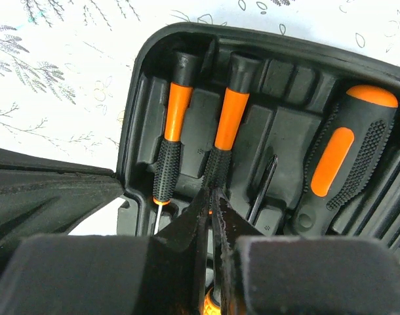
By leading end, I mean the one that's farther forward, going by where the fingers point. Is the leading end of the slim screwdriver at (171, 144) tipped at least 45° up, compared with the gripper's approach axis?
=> Yes.
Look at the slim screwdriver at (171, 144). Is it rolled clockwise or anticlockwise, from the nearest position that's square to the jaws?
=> Clockwise.
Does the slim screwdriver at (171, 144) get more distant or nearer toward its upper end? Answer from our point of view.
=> Nearer.
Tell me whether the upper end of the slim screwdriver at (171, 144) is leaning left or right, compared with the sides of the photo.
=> Right.
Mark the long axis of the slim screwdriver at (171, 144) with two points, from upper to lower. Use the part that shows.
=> (187, 53) and (155, 233)
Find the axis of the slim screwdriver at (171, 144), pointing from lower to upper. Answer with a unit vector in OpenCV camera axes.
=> [0.21, -0.87, -0.46]
